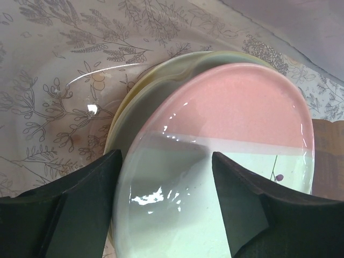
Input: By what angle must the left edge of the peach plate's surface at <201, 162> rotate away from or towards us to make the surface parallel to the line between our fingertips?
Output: turn it away from us by 26°
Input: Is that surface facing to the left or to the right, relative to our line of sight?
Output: right
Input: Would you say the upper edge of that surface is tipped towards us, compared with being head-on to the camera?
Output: yes
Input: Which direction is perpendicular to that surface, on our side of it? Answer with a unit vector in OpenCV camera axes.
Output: x=0.46, y=0.17, z=-0.87
